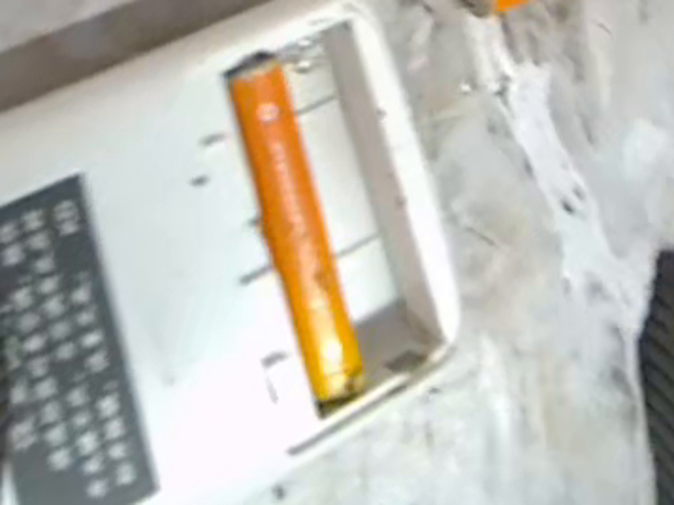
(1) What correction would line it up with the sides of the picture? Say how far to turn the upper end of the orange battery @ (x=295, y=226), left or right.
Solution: Turn it 15° right
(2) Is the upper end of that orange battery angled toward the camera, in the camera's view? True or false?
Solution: True
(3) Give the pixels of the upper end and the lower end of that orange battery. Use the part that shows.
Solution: (x=253, y=65) and (x=342, y=403)
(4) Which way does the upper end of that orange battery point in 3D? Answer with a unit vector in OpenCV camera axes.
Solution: (-0.29, -0.91, -0.29)
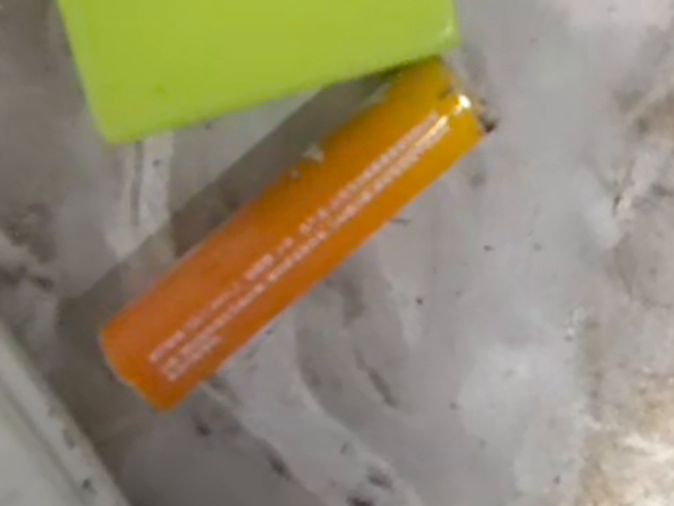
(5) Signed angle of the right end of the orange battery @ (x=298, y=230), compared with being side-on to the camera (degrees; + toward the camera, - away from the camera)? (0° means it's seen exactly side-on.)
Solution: 8
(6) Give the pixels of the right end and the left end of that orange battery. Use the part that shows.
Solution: (x=465, y=86) and (x=124, y=380)
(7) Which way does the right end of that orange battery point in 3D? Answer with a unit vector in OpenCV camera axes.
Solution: (0.77, -0.62, -0.12)
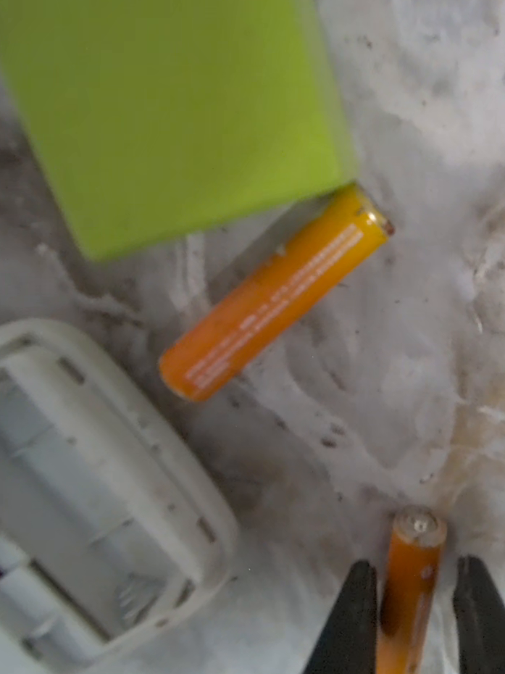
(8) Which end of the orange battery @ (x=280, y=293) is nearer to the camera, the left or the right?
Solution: Right
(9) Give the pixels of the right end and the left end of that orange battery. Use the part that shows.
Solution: (x=377, y=206) and (x=173, y=390)
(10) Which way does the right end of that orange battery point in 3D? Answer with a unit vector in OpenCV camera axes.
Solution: (0.68, -0.60, -0.42)
